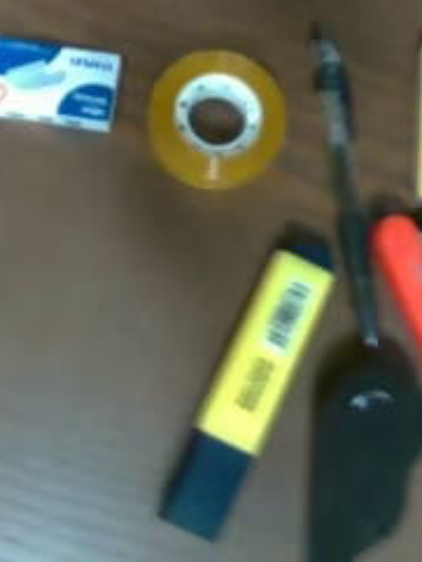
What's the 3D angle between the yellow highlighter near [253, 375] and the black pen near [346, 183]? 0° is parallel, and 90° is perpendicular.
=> 33°
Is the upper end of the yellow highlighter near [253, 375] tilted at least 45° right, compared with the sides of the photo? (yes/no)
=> no
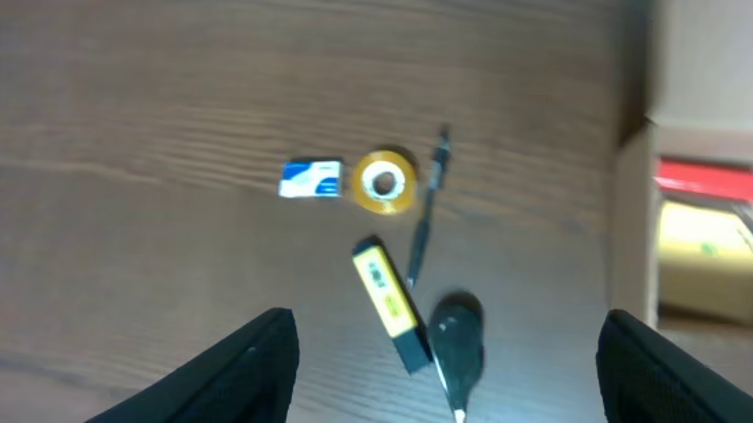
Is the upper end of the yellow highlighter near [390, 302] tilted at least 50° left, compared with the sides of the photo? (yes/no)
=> no
